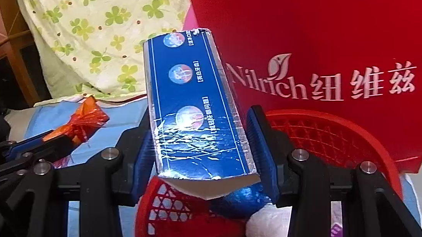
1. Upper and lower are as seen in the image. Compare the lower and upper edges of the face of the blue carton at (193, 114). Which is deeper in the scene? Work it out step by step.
Normal (right, down, forward): [-0.03, -0.42, -0.91]
Result: upper
